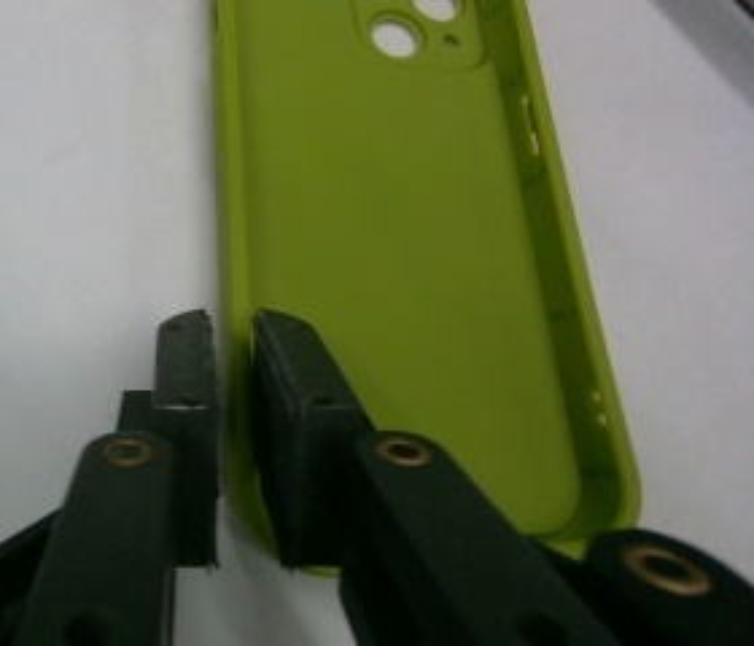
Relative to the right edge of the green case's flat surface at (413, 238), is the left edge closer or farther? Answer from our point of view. Closer.
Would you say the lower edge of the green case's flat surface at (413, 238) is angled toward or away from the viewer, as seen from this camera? Toward the viewer.
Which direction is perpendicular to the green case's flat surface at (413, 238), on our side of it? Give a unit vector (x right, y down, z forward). x=0.41, y=-0.25, z=-0.88
